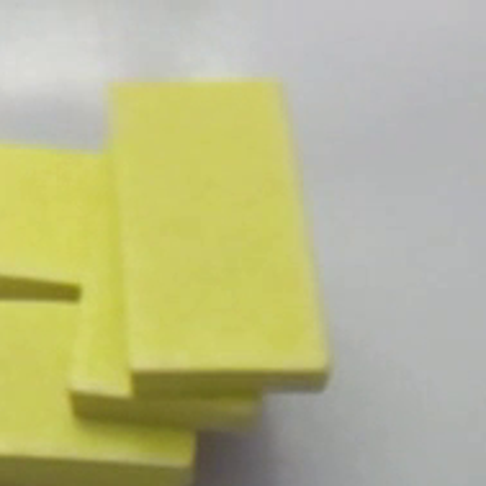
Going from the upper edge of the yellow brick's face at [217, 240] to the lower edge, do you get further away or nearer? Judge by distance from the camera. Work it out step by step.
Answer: Normal (right, down, forward): (0.01, -0.57, -0.82)
Result: nearer
